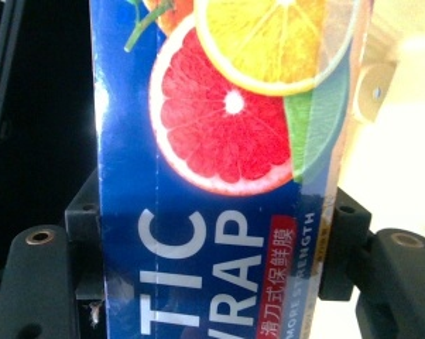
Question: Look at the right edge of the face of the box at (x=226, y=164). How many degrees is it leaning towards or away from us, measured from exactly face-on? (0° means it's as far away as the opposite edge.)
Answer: 2° away

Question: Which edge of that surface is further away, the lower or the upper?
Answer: lower

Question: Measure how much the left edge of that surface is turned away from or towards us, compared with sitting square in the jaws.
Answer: 8° away

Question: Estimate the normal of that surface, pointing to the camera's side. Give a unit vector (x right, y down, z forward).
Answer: (-0.01, 0.30, -0.95)

